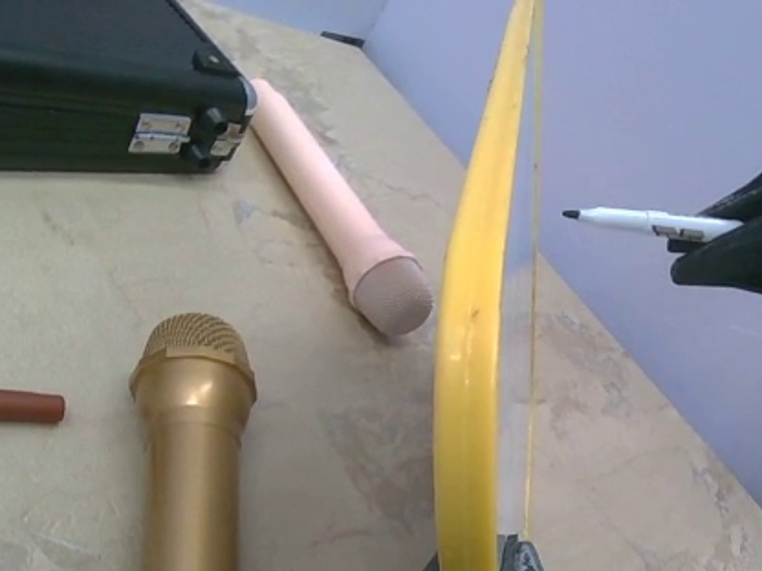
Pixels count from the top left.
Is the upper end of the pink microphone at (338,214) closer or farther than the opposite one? farther
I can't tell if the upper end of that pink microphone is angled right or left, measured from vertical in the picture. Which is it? left
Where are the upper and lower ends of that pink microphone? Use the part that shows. (250,82) and (414,329)
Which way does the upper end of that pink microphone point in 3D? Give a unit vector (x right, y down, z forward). [-0.43, -0.65, 0.62]
